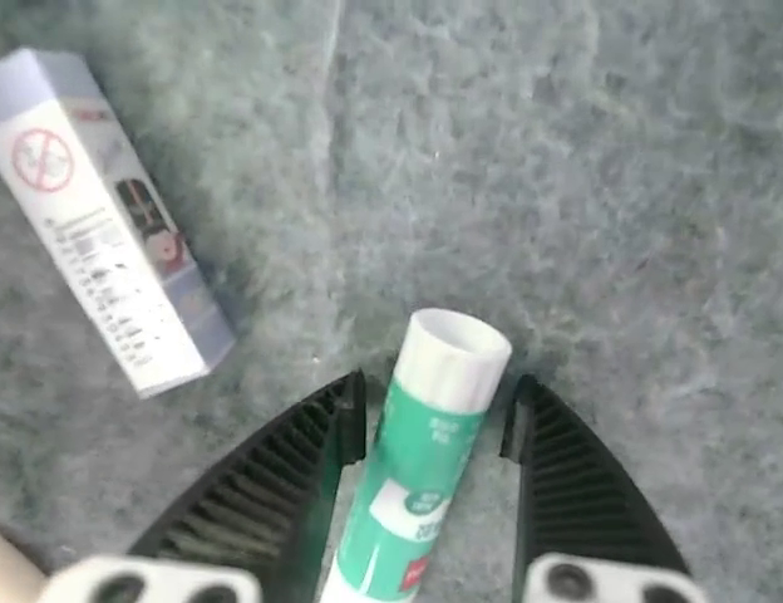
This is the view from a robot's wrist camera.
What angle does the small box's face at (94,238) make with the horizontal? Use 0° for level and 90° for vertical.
3 degrees
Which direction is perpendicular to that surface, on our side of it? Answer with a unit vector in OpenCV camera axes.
x=-0.01, y=0.26, z=-0.97
